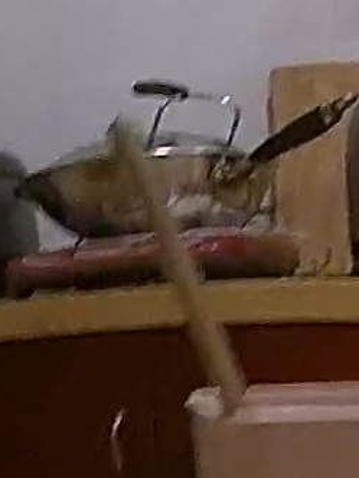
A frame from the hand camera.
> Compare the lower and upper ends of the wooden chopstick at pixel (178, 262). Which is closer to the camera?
the upper end
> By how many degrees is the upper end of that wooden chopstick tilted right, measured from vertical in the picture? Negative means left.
-22
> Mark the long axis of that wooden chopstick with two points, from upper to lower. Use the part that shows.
(116, 120) and (235, 408)
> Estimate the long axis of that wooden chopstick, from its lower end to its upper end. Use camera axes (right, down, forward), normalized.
(-0.34, -0.90, -0.28)
